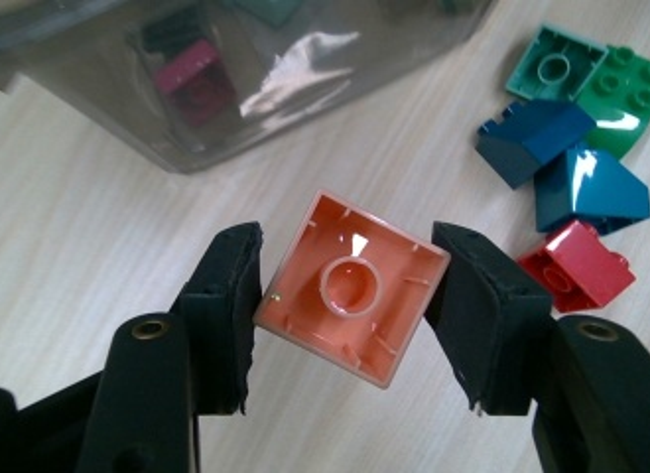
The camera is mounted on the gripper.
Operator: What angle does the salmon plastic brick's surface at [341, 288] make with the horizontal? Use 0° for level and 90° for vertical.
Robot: 12 degrees.
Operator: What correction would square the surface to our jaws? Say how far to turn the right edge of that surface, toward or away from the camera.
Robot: Turn it toward the camera by 3 degrees.
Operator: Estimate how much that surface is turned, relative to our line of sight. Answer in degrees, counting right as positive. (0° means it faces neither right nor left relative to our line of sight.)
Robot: 7
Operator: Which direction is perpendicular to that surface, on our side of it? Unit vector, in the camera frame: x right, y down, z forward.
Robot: (0.08, -0.07, -0.99)
